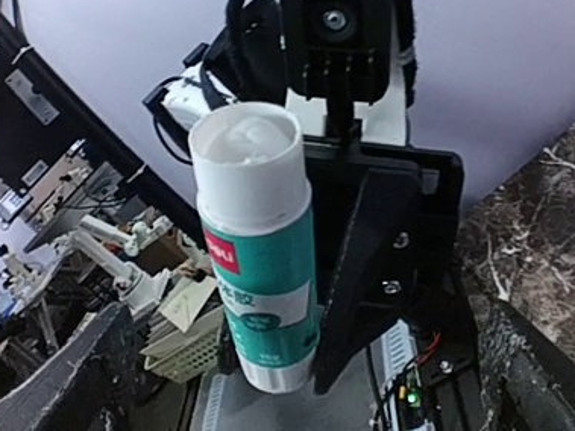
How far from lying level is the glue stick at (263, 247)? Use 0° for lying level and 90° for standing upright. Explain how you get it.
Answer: Ends: upper (239, 103); lower (292, 391)
Axis, lower to upper (right, down, forward): [-0.11, -0.81, -0.58]
Up: [-0.68, -0.64, -0.35]
Result: 53 degrees.
